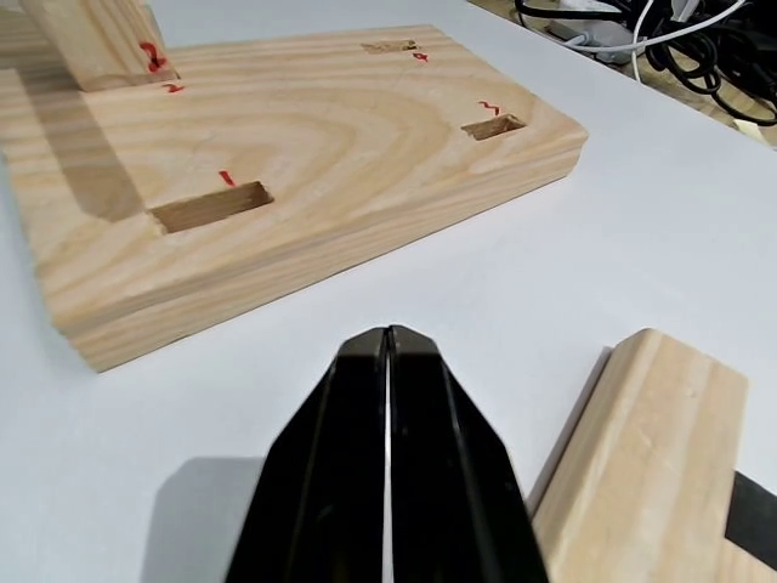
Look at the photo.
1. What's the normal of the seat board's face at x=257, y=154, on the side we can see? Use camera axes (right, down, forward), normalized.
(0.16, -0.61, -0.78)
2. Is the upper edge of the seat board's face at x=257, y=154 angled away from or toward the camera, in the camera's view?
Away
